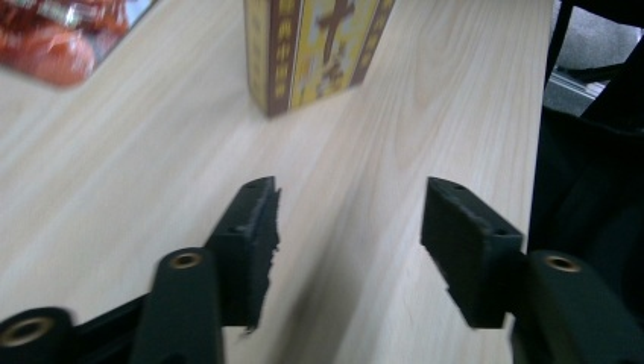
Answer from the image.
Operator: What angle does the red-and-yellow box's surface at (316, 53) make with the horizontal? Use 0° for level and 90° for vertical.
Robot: 85°.
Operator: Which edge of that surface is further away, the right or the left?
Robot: The right edge.
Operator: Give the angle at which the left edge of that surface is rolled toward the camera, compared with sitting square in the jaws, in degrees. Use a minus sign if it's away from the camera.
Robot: 31
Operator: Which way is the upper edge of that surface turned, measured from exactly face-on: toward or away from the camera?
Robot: Toward the camera.
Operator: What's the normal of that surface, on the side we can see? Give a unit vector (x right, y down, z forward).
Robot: (0.52, 0.77, -0.38)
